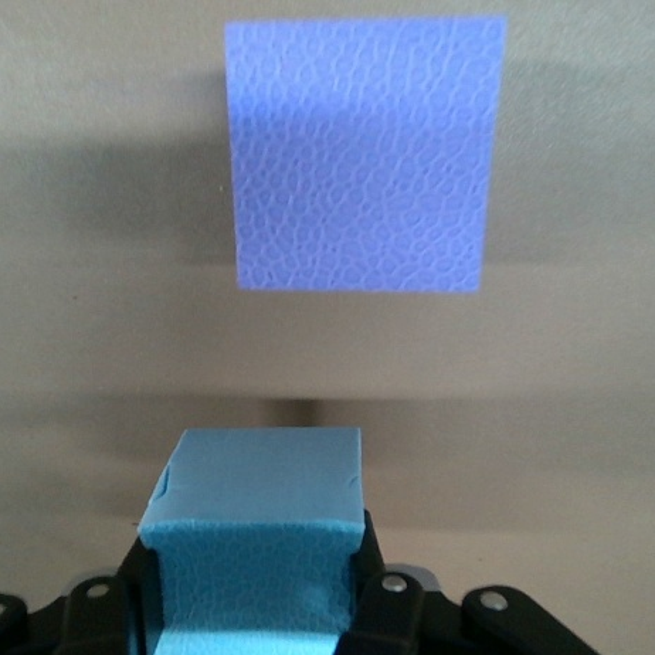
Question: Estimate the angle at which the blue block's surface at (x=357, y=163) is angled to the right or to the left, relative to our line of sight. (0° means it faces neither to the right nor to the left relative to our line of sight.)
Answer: 0 degrees

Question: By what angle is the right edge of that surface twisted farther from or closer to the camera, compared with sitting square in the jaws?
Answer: closer by 7 degrees

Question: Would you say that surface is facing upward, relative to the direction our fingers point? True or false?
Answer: false

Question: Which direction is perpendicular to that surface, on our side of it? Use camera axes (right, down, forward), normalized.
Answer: x=-0.06, y=0.32, z=-0.95

